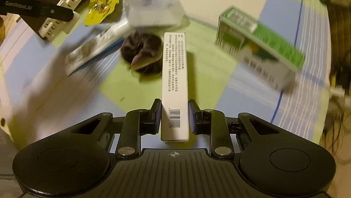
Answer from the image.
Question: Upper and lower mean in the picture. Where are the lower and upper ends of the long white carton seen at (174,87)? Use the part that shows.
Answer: (175,141) and (174,32)

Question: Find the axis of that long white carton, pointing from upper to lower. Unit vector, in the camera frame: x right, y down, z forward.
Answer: x=0.01, y=0.96, z=-0.26

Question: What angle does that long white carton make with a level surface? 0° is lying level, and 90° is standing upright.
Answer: 1 degree

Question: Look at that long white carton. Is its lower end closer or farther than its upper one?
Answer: closer

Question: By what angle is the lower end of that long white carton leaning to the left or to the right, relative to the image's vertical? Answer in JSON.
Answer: {"direction": "right", "degrees": 1}

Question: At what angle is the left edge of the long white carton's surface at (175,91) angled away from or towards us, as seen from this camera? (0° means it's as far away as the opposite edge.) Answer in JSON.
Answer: {"direction": "towards", "degrees": 1}

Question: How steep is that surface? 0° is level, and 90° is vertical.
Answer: 7 degrees

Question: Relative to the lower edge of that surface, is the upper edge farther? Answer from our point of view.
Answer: yes

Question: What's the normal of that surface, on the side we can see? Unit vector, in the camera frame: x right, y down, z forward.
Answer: x=0.02, y=-0.26, z=-0.96

